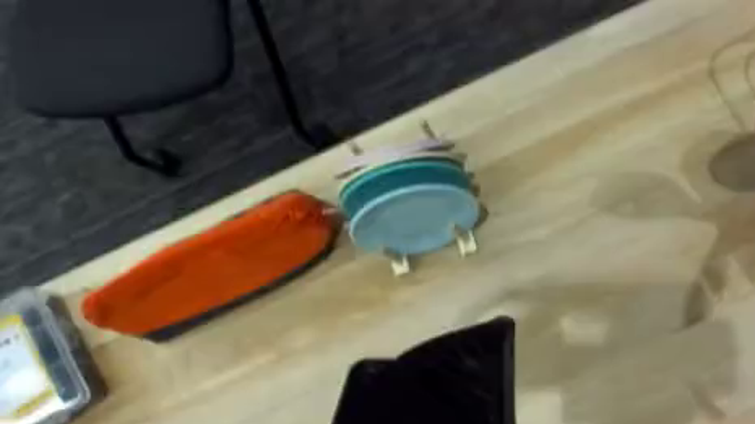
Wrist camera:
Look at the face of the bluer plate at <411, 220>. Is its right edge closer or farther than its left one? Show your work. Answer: Normal (right, down, forward): [0.17, 0.82, -0.54]
Result: farther
